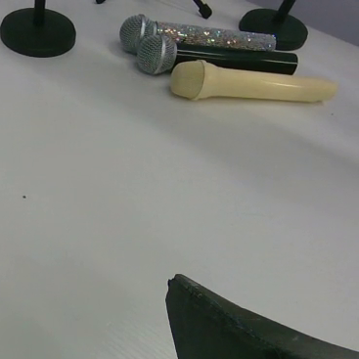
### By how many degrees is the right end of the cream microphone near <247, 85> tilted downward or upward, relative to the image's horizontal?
Down by 5 degrees.

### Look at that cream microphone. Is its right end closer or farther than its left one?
Farther.

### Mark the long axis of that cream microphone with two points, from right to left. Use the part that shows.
<335, 93> and <171, 78>

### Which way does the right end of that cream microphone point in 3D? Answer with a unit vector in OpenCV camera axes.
(0.87, 0.05, 0.49)

